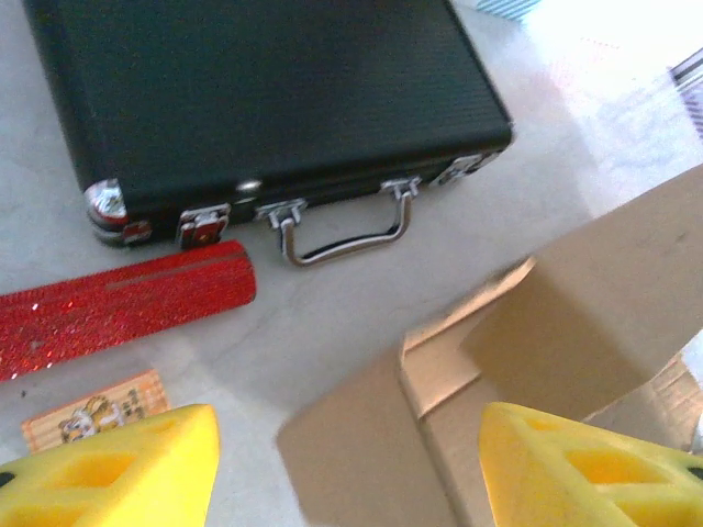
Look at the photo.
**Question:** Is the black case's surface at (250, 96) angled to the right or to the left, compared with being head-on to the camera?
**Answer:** right

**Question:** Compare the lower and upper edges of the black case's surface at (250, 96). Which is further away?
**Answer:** upper

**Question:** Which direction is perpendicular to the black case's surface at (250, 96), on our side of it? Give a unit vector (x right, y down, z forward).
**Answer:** x=0.41, y=-0.31, z=-0.86

